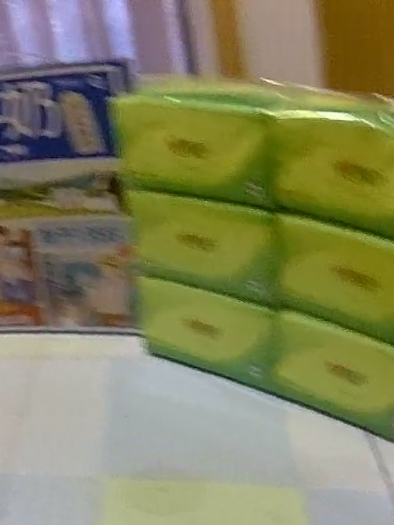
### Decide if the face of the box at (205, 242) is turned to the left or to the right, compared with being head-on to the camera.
Left

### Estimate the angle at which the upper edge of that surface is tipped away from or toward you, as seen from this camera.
Toward by 20°

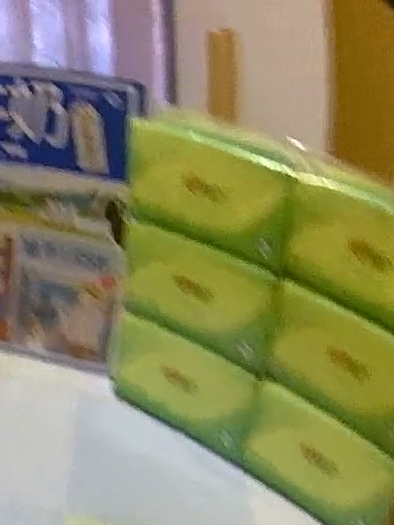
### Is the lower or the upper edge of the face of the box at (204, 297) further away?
Lower

